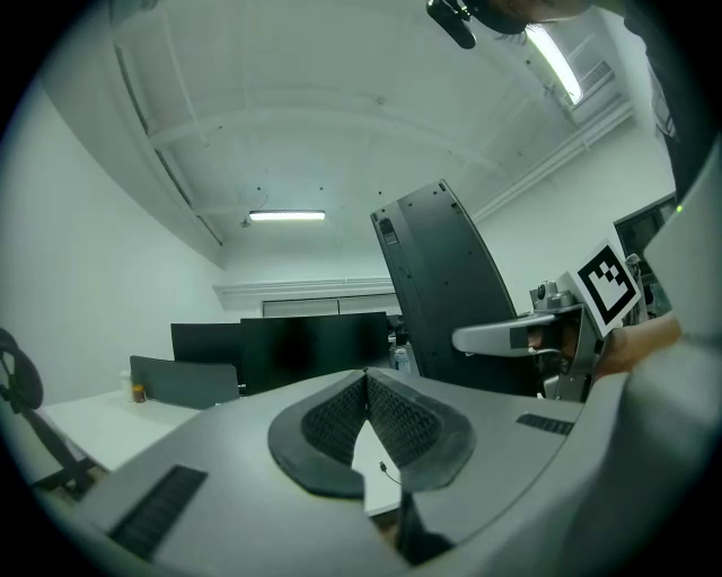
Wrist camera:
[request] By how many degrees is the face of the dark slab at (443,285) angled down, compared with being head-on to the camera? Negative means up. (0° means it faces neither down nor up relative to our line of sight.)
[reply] -11
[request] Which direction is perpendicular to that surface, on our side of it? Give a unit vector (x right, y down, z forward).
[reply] (-0.49, -0.17, -0.86)
